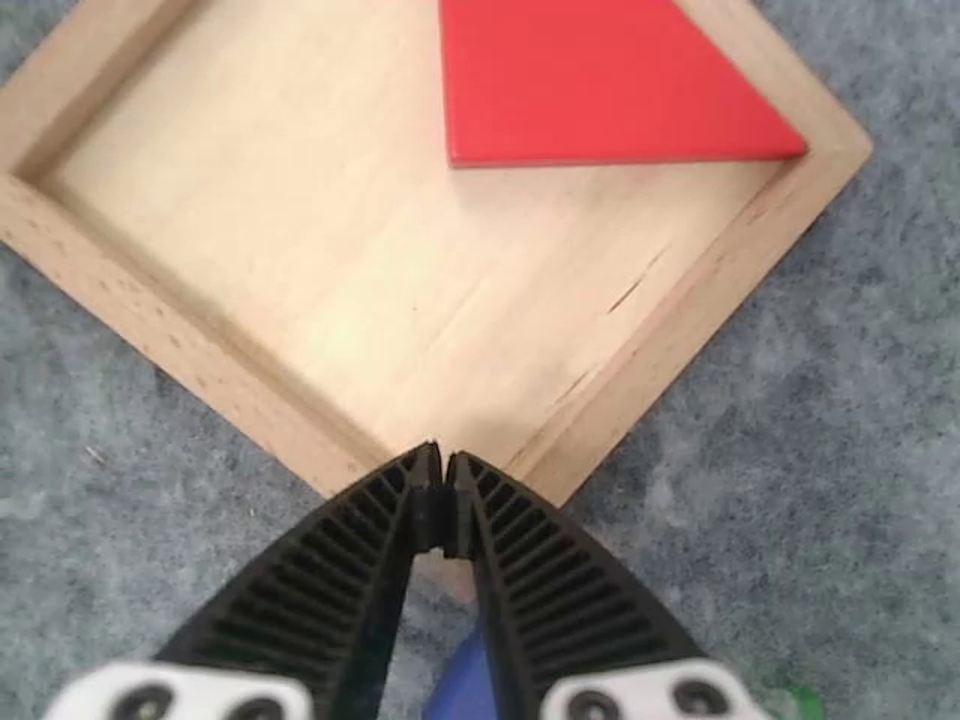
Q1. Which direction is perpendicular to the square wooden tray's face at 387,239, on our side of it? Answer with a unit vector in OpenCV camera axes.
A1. x=0.10, y=0.11, z=-0.99

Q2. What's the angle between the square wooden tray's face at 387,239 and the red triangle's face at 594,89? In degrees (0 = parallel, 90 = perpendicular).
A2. 1°

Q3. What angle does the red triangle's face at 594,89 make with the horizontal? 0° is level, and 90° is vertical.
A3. 1°

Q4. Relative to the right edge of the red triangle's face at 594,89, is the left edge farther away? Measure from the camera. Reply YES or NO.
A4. NO

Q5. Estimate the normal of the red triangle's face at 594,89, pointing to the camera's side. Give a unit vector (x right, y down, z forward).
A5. x=0.09, y=0.11, z=-0.99

